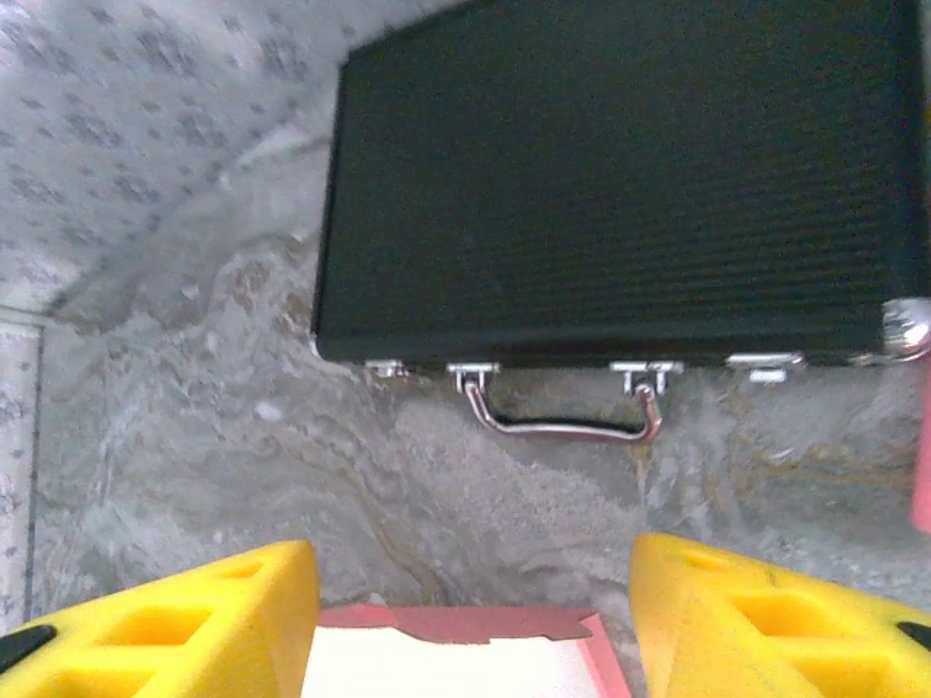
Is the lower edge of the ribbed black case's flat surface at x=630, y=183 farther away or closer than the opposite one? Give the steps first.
Normal (right, down, forward): x=-0.56, y=-0.15, z=-0.81
Result: closer
